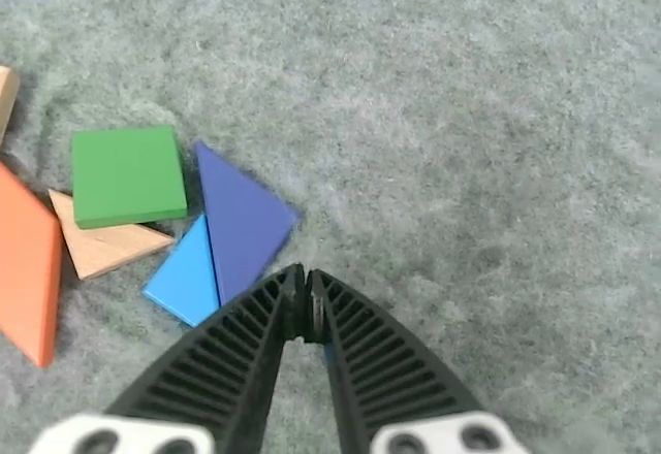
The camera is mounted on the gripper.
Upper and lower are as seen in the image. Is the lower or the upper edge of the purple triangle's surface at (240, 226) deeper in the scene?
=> upper
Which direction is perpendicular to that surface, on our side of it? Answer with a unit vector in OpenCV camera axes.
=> x=0.18, y=-0.21, z=-0.96
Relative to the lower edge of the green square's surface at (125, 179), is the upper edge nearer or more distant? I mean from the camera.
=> more distant
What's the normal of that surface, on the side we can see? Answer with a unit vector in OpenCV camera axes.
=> x=0.19, y=-0.32, z=-0.93
